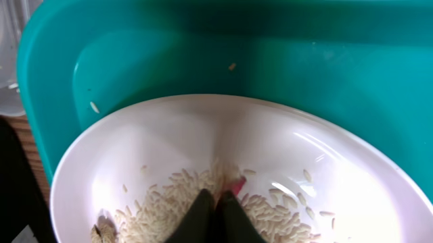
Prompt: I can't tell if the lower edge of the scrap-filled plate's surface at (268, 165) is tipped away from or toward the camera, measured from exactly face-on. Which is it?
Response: Away.

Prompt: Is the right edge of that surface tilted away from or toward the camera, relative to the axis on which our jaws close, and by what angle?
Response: Toward by 11 degrees.

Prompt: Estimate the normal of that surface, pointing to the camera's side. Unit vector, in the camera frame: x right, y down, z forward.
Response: [-0.20, 0.37, -0.91]

